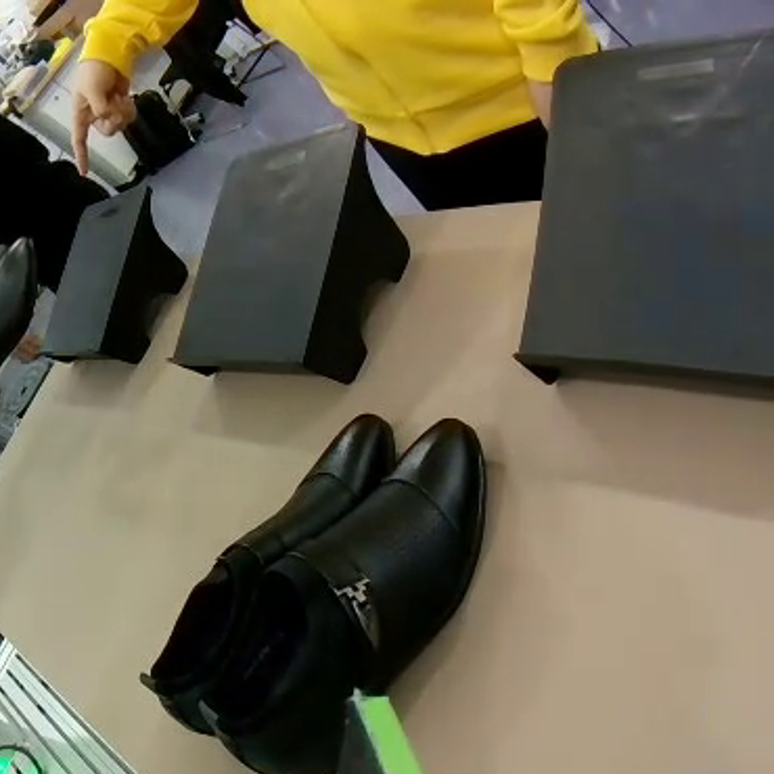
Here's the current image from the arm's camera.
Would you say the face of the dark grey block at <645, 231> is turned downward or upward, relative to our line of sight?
upward
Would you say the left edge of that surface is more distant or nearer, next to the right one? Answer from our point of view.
more distant
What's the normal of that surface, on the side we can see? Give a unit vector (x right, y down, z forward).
x=-0.66, y=-0.30, z=-0.68
